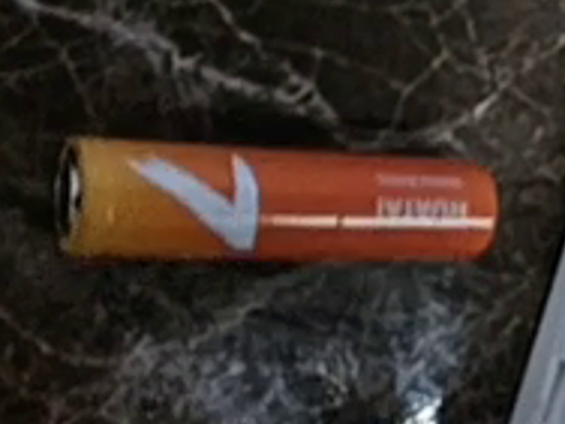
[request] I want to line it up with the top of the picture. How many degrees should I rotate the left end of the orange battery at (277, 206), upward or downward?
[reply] Turn it down by 2 deg
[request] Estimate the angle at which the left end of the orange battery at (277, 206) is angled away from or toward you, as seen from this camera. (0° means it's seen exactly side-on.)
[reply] Toward by 24 deg
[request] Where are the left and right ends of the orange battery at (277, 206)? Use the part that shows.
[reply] (57, 197) and (497, 211)
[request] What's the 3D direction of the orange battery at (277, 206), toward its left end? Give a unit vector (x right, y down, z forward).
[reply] [-0.92, -0.02, -0.39]
